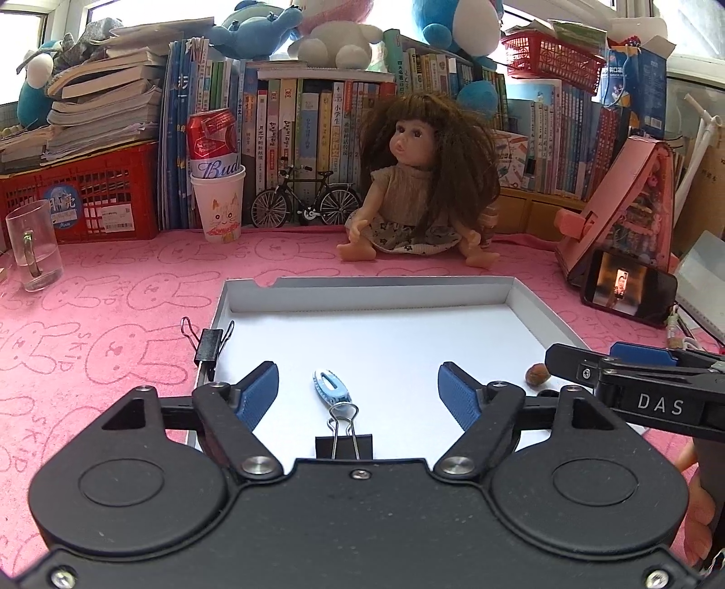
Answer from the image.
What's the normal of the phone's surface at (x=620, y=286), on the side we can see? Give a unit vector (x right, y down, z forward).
(-0.29, 0.02, -0.96)
